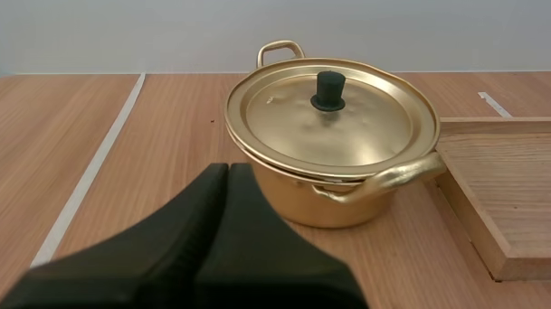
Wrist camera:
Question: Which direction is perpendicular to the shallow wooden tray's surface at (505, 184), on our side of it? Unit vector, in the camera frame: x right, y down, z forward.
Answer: (0.02, -0.76, -0.65)

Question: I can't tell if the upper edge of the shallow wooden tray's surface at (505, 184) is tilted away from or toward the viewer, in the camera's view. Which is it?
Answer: Away

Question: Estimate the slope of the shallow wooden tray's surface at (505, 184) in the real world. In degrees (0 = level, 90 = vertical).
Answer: 0°

